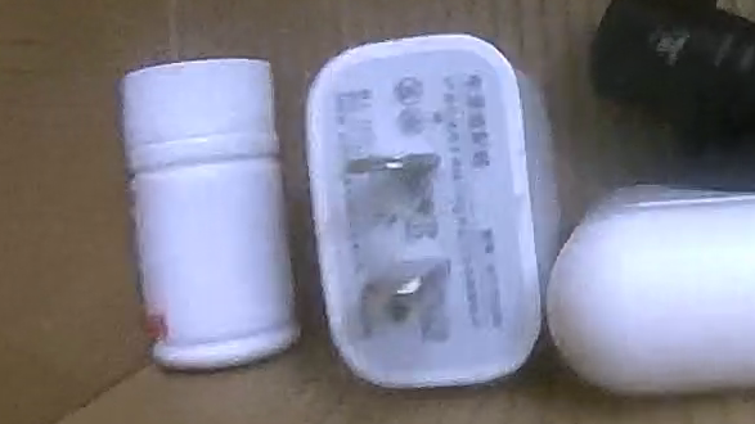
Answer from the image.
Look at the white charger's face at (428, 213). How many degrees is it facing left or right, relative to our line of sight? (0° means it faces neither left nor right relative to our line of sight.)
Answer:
17° left
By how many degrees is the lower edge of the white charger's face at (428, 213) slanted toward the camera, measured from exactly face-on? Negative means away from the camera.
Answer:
-1
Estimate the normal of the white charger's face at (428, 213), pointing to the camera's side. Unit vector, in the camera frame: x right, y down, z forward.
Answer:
[-0.35, 0.02, -0.94]
